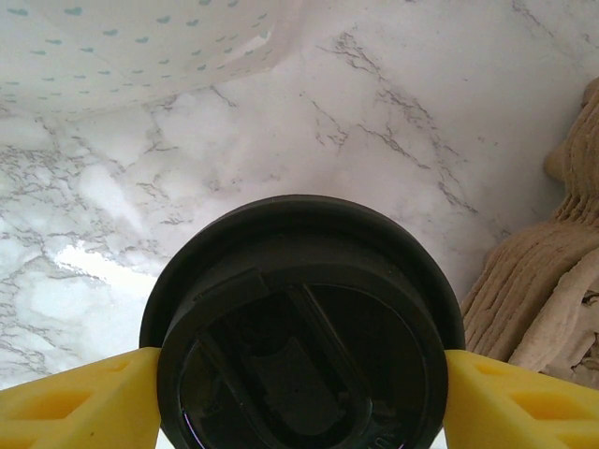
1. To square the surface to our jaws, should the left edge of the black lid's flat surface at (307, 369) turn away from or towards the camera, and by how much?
Turn it away from the camera by 3 degrees.
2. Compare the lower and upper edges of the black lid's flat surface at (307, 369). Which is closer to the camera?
Upper.
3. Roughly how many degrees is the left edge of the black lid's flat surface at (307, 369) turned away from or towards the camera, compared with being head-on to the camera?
Towards by 4 degrees.
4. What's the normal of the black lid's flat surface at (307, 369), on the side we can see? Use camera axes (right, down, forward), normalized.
x=0.05, y=0.18, z=-0.98
